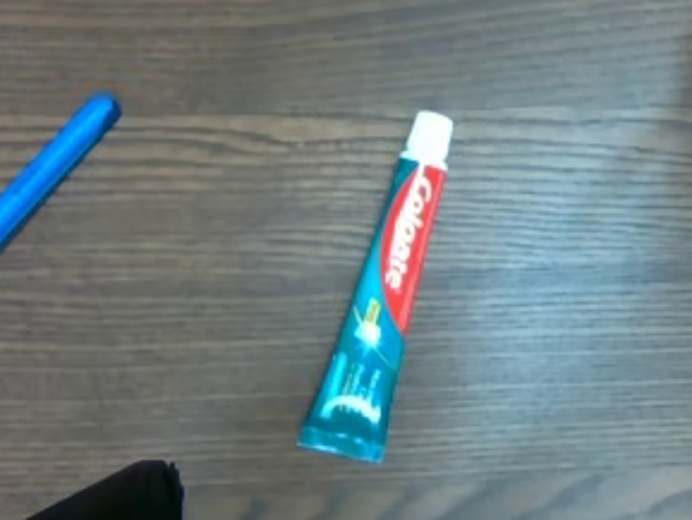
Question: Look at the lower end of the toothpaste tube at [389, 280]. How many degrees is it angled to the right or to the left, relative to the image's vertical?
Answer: Left by 16 deg

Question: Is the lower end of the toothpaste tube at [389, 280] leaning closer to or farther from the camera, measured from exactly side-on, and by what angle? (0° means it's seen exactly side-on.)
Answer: Farther by 1 deg

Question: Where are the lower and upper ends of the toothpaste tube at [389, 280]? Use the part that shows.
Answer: [338, 455] and [439, 114]

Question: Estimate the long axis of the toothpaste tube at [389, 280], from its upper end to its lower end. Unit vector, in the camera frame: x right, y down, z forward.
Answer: [-0.28, 0.96, 0.00]

